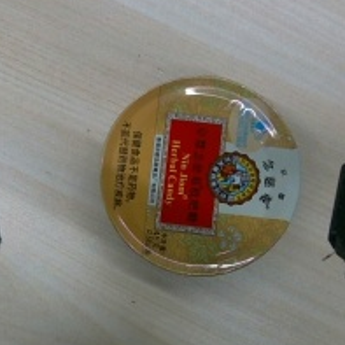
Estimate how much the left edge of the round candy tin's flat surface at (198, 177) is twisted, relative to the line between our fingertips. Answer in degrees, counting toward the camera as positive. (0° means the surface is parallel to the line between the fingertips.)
-1
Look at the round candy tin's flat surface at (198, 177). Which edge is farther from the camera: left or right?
the right edge
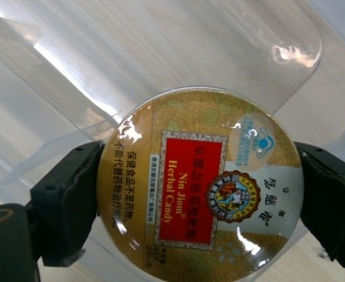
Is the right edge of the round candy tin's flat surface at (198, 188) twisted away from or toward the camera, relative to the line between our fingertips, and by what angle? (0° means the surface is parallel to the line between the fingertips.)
toward the camera by 2°
